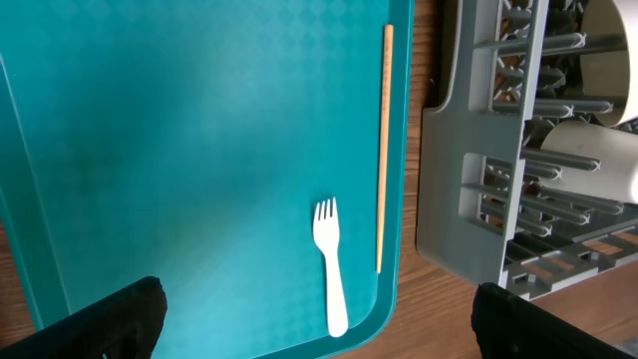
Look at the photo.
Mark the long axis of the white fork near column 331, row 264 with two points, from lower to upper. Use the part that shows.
column 341, row 336 and column 322, row 199
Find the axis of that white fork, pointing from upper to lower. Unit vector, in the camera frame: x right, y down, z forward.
(0.13, 0.94, 0.31)
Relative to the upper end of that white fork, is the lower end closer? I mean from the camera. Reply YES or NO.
NO
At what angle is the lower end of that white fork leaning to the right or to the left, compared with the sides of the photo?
8° to the right
